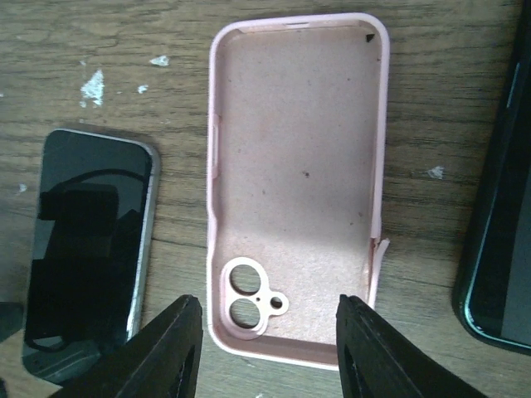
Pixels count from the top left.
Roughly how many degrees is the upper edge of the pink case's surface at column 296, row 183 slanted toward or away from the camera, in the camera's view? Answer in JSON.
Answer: {"direction": "toward", "degrees": 2}
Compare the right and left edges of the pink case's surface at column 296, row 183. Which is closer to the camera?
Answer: right
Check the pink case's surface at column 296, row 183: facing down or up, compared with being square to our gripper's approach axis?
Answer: up
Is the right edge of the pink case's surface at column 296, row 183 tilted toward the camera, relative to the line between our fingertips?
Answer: yes
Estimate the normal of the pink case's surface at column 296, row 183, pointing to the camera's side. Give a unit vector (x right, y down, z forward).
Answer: (-0.26, 0.08, -0.96)
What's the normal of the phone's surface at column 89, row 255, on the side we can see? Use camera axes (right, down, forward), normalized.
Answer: (-0.24, 0.06, -0.97)
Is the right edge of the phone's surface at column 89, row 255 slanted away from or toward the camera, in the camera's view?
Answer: toward
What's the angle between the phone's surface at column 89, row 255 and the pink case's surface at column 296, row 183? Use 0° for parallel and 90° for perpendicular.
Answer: 1°
